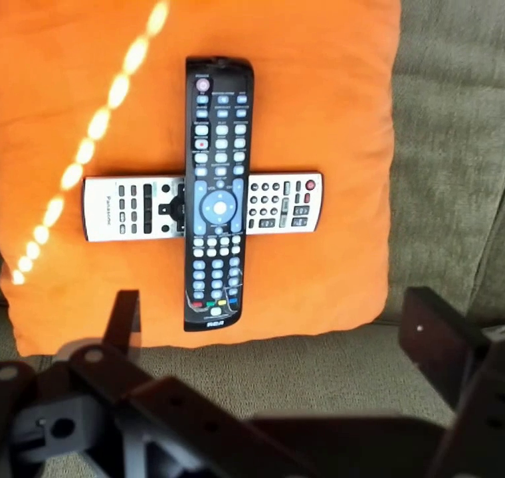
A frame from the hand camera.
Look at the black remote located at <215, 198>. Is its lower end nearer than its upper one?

no

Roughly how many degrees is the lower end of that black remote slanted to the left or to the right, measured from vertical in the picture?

1 deg left

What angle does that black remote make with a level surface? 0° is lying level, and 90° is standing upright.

1 deg

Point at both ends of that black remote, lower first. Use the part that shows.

<213, 332> and <217, 57>

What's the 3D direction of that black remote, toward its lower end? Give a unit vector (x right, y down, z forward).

[-0.04, 0.93, 0.37]

